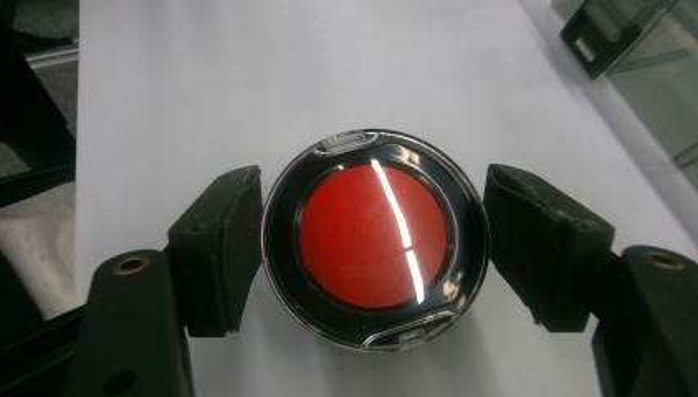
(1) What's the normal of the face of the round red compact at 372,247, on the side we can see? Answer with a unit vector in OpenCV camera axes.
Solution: x=-0.01, y=-0.28, z=-0.96
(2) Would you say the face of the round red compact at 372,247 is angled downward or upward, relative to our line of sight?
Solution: Up
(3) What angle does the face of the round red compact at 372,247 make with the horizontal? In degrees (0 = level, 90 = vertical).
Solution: 9°
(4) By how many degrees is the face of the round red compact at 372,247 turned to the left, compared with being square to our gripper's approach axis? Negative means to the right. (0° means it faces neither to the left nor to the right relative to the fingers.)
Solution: 2
